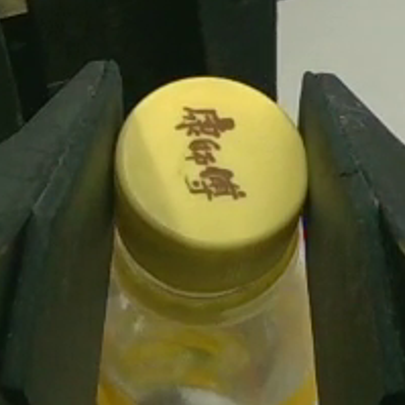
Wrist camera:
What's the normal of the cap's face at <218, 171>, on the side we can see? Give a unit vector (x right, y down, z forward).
x=0.08, y=-0.52, z=-0.85
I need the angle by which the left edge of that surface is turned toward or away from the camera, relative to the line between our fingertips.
5 degrees toward
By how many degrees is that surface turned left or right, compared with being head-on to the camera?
6 degrees right
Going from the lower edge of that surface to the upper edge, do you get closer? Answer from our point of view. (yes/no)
No
